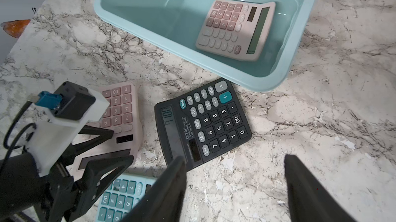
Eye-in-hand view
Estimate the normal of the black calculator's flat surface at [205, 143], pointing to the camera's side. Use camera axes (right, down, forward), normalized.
(-0.25, -0.14, -0.96)

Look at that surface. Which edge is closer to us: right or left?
Right

